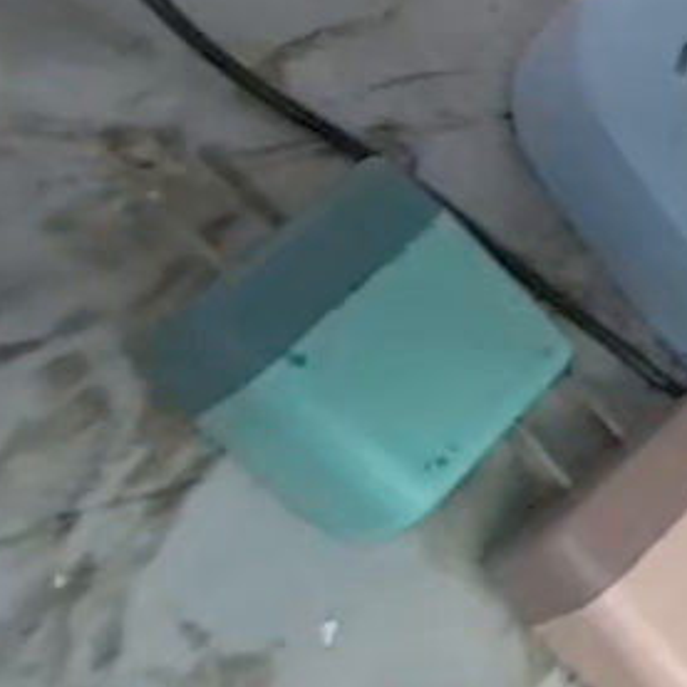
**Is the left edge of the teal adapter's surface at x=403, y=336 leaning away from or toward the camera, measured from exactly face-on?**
toward

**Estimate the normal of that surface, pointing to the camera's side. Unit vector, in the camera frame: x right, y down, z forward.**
x=0.35, y=-0.25, z=-0.90

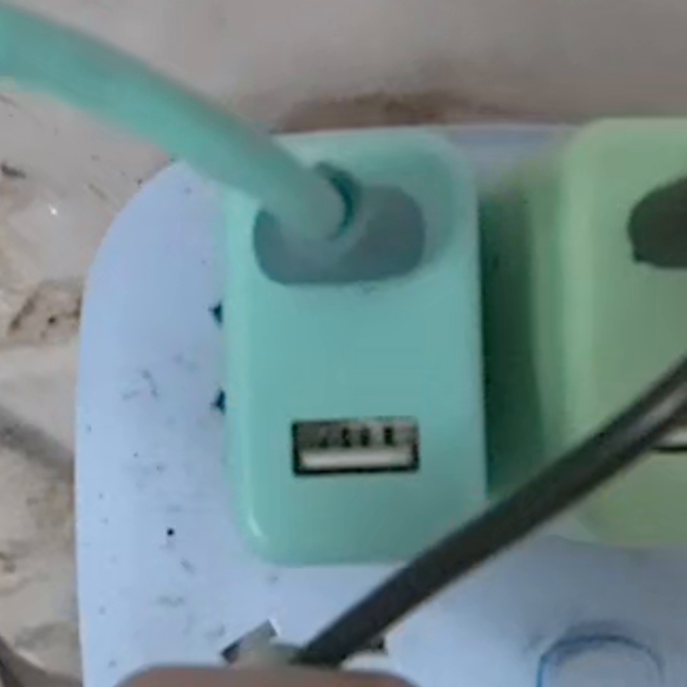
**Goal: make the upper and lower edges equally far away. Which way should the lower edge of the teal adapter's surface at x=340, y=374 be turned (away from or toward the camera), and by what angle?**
turn it 2 degrees toward the camera

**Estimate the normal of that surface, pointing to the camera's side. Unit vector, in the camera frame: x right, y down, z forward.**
x=-0.05, y=0.02, z=-1.00

